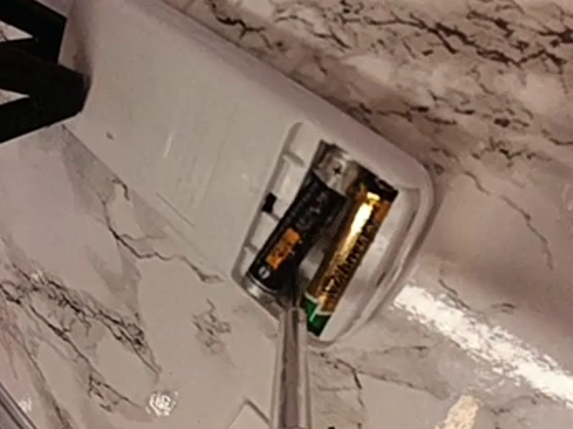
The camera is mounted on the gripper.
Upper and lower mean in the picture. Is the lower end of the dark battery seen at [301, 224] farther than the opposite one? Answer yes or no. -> Yes
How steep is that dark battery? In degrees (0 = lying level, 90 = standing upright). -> 7 deg
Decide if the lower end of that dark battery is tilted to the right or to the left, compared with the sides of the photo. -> Left
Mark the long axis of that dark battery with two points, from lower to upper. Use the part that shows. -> [255, 296] and [346, 152]
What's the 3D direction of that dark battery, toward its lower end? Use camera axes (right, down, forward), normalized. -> x=-0.48, y=0.79, z=0.37
